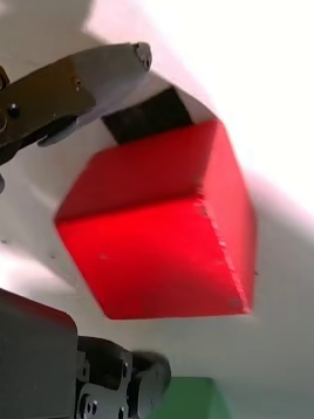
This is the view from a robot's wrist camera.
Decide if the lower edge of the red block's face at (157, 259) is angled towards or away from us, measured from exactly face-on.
away from us
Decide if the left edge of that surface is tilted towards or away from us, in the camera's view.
away from us
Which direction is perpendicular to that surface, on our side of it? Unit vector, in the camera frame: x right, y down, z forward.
[-0.18, 0.59, -0.79]
